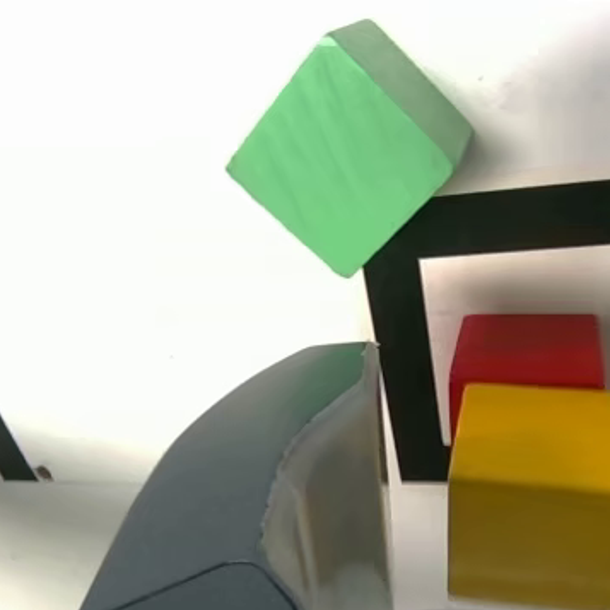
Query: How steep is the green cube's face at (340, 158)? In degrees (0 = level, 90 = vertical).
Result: 1°.
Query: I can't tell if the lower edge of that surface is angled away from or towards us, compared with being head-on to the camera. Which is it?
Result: Away.
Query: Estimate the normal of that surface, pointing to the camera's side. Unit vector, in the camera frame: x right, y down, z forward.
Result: (-0.28, 0.44, -0.85)
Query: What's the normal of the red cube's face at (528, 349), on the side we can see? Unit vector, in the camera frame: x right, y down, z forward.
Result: (-0.13, -0.91, -0.39)
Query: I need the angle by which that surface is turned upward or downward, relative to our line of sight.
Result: Up by 62°.
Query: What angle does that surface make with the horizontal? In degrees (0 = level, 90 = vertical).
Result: 88°.
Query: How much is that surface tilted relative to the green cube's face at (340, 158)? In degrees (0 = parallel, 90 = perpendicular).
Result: 88°.
